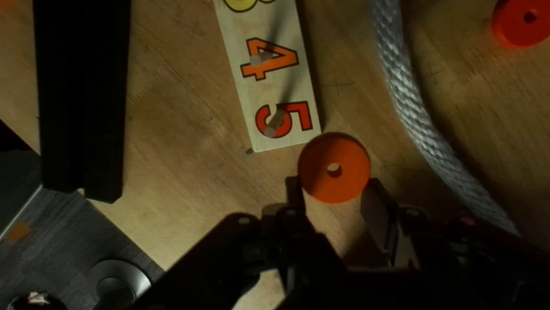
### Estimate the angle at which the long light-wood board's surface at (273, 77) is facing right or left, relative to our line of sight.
Left by 6 degrees

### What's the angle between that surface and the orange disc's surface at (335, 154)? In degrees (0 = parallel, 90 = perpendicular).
7 degrees

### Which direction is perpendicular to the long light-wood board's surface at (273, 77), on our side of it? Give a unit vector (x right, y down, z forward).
(-0.11, 0.34, -0.93)

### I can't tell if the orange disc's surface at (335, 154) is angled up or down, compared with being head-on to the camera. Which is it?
Down

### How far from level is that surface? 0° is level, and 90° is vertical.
8 degrees

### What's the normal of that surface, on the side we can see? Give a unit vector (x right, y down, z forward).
(-0.06, 0.23, -0.97)

